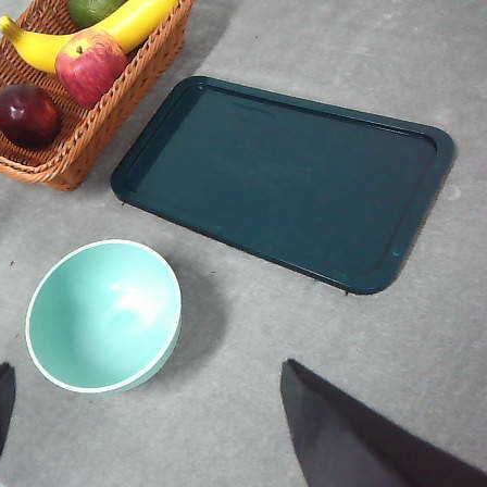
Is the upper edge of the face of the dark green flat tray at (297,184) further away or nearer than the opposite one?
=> further away
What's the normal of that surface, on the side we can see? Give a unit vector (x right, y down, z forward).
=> x=-0.12, y=-0.50, z=-0.86
